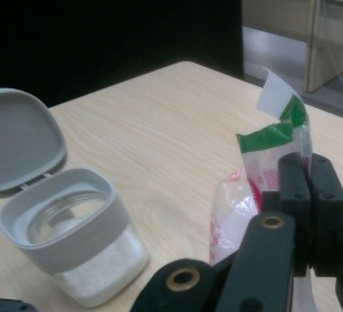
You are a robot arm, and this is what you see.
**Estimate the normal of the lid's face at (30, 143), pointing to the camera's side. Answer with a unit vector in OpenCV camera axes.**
[0.62, 0.34, -0.70]

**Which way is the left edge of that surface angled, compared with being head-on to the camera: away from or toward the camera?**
toward

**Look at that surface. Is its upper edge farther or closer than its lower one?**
closer

